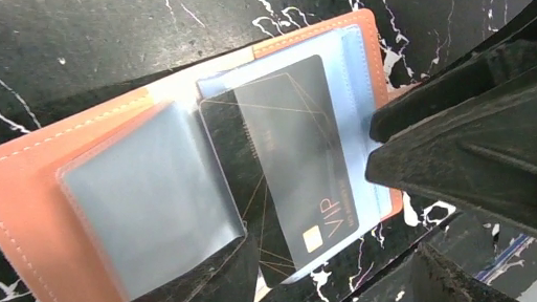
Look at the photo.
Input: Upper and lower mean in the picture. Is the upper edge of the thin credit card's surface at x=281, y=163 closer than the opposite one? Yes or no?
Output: Yes
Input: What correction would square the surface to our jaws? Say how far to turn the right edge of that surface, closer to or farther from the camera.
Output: Turn it closer to the camera by 37 degrees
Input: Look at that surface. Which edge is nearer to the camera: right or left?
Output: Left
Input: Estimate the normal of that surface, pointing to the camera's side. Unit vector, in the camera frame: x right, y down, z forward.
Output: [0.48, 0.20, -0.86]
